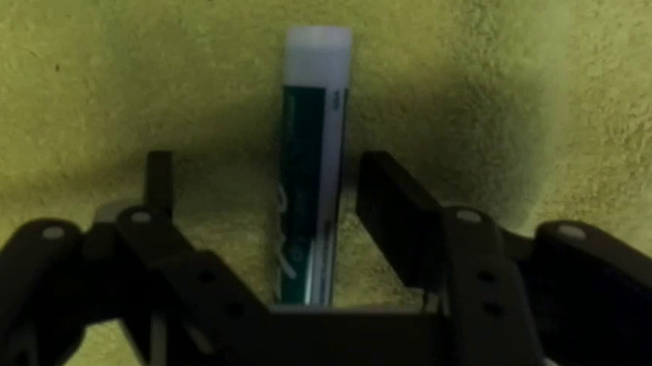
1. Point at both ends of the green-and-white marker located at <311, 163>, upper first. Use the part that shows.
<317, 26> and <305, 307>
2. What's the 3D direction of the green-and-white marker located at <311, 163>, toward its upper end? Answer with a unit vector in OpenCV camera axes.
[0.06, -0.97, -0.21]
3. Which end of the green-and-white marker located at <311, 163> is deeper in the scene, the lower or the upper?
The lower end
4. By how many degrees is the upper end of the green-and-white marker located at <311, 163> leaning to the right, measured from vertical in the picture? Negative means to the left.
2
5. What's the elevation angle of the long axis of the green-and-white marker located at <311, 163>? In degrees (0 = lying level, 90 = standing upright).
1°
